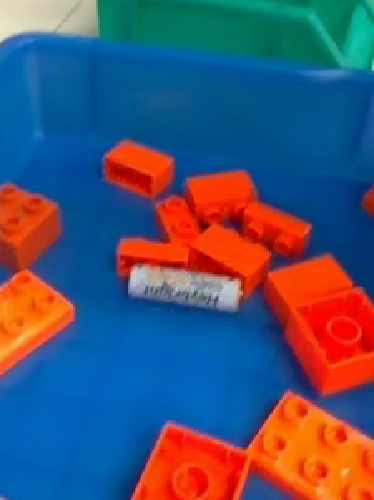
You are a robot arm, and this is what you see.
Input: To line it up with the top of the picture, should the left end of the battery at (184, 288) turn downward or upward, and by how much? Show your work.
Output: Ends: left (128, 280); right (240, 296)
Result: turn it 8° downward
